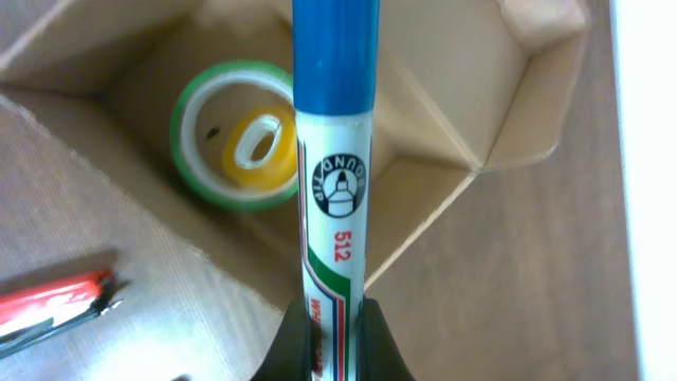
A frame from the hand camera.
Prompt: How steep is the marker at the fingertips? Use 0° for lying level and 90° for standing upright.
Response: 9 deg

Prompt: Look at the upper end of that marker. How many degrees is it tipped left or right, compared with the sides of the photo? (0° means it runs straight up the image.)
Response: 0 deg

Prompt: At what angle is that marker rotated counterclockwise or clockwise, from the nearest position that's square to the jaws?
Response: counterclockwise by 1 deg

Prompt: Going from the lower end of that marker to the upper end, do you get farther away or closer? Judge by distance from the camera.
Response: closer

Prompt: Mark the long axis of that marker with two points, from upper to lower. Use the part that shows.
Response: (333, 0) and (336, 380)

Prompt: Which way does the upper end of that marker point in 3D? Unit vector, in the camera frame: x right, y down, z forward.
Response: (0.00, -0.94, -0.34)

